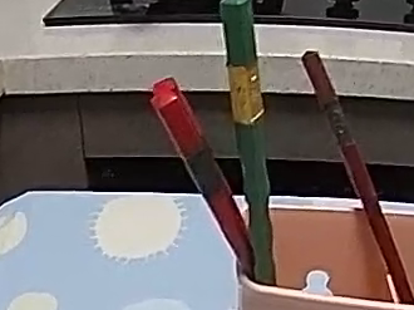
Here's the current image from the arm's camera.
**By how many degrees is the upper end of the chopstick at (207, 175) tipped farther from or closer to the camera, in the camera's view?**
36 deg closer to the camera

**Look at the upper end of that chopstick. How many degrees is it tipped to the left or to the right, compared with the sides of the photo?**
26 deg to the left

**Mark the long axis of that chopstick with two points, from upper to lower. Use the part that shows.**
(159, 80) and (255, 271)

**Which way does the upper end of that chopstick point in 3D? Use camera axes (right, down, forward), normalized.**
[-0.36, -0.75, -0.56]

